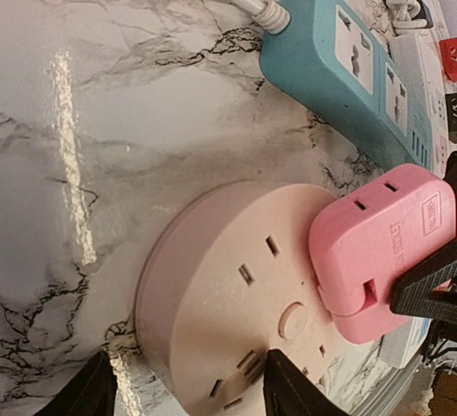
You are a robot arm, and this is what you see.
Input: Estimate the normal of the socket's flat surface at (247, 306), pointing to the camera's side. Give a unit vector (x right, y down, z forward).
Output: x=0.58, y=0.07, z=-0.81
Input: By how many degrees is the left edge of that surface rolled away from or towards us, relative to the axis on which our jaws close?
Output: 28° towards us
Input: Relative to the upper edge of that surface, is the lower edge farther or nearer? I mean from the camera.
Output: farther
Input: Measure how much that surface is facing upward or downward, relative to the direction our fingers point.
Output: 18° upward
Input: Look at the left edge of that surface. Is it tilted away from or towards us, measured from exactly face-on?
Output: towards us
